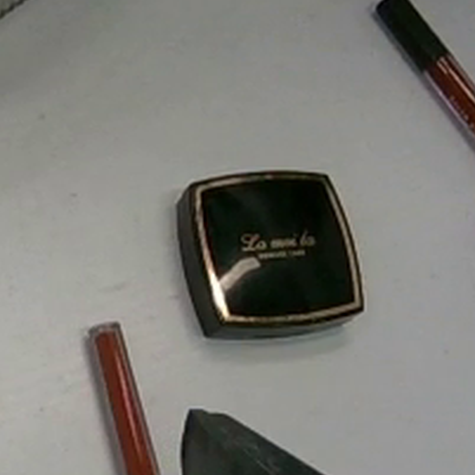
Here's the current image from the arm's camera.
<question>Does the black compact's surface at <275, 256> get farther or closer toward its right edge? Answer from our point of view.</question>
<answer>Farther.</answer>
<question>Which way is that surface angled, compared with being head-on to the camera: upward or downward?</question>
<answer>Upward.</answer>
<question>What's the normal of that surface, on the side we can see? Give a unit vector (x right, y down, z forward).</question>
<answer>x=0.36, y=-0.37, z=-0.86</answer>
